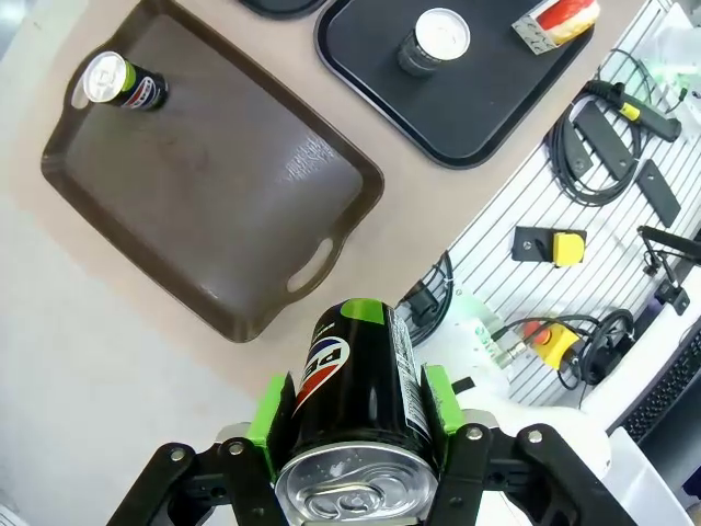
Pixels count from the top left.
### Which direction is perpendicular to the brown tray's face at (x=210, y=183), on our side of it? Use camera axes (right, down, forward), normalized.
x=0.05, y=0.30, z=-0.95

